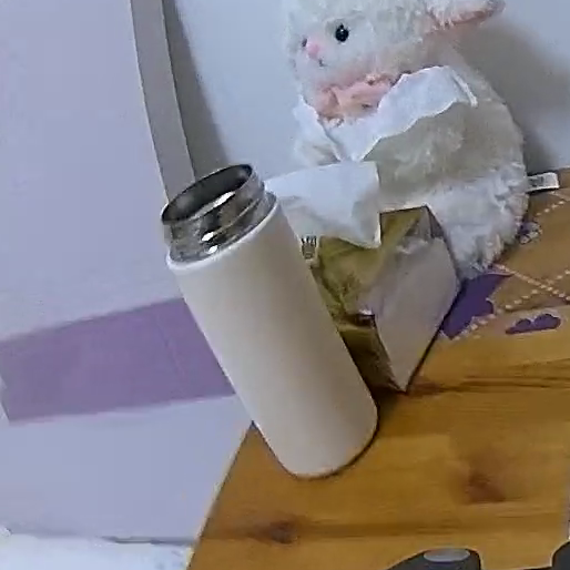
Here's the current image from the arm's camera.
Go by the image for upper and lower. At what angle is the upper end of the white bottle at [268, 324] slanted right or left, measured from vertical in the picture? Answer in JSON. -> {"direction": "left", "degrees": 25}
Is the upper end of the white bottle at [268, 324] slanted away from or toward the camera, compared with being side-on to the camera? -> toward
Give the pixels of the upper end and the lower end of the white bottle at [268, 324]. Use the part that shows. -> [205, 175] and [343, 466]
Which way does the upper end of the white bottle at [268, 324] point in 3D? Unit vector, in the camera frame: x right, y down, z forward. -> [-0.40, -0.82, -0.40]
